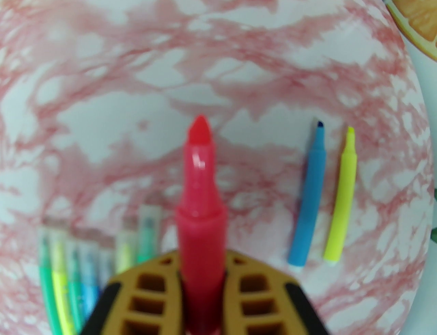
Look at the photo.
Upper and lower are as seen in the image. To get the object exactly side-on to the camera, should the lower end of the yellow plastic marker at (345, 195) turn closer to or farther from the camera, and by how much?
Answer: turn it 7° farther from the camera
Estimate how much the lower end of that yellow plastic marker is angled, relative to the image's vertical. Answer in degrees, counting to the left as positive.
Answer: 8
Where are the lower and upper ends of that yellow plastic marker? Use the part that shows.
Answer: (331, 261) and (349, 126)
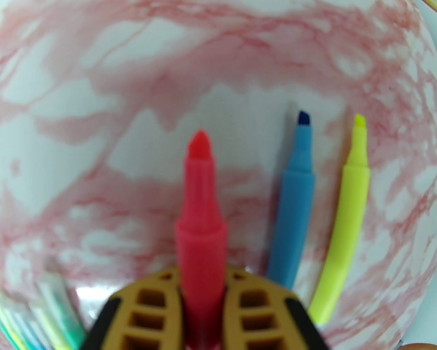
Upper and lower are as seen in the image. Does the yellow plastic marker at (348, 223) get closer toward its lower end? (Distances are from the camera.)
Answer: no
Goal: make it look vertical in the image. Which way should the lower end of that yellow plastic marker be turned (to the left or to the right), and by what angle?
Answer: turn it 12° to the right
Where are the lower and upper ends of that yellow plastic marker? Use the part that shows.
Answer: (313, 325) and (359, 114)
